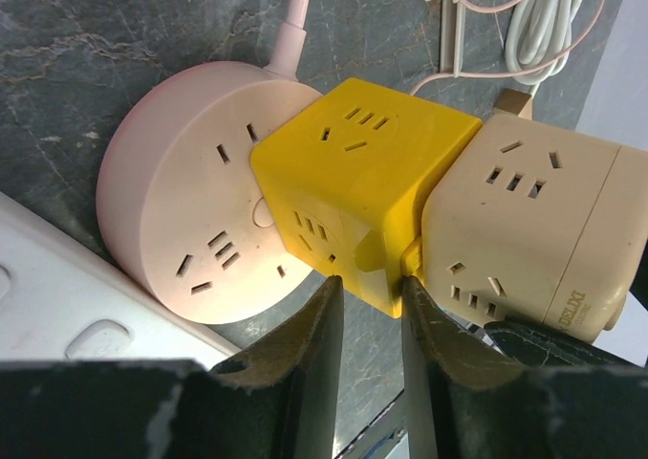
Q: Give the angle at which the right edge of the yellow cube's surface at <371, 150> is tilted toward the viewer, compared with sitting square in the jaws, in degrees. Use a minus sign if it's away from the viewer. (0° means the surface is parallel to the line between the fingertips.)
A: 7
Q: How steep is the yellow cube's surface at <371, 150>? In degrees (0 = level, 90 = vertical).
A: 86°
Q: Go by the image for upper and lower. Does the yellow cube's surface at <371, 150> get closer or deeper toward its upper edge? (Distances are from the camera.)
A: deeper
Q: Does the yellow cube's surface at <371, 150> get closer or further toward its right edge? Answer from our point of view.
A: closer
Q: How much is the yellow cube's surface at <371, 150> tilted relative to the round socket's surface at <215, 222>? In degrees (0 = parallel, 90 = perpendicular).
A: 87°
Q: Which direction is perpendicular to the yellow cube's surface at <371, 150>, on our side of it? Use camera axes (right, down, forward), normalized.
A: x=-0.21, y=-0.60, z=-0.77
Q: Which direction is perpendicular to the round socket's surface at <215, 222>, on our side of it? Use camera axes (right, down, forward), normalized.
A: x=0.72, y=0.38, z=-0.58
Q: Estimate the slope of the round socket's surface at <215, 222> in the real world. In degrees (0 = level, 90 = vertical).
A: 2°
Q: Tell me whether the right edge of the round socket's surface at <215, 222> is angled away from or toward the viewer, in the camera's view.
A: away
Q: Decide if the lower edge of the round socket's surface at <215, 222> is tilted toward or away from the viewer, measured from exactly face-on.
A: away
